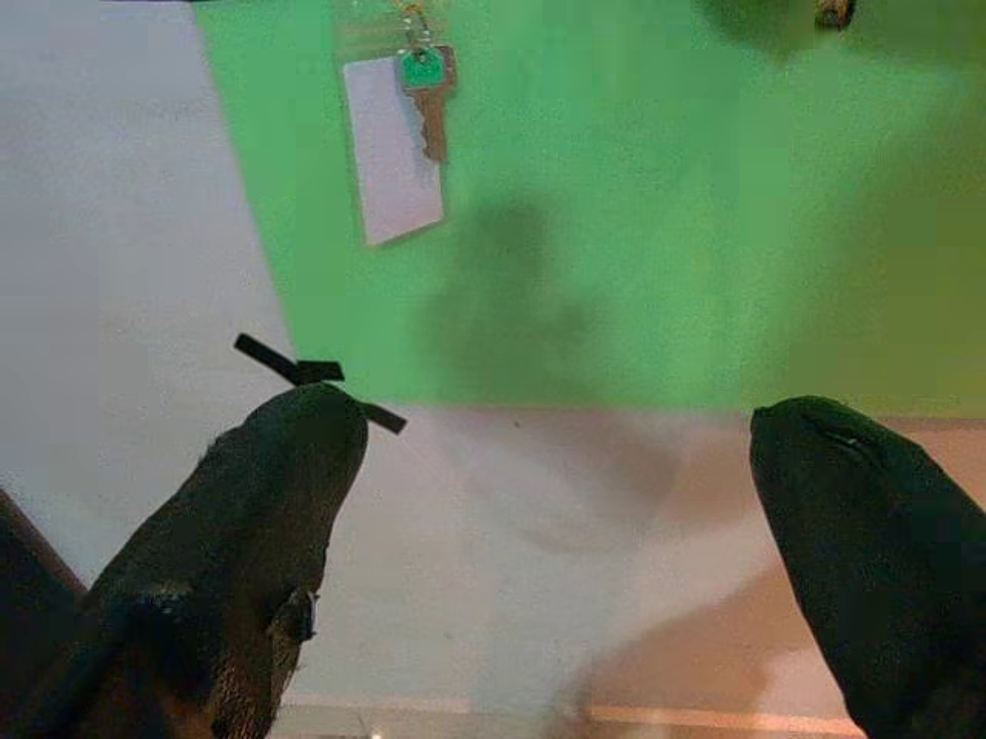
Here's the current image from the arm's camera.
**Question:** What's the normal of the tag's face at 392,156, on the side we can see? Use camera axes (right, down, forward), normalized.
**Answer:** [0.59, 0.45, -0.66]

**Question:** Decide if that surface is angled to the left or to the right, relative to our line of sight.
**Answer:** Right

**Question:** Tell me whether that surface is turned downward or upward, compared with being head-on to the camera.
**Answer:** Down

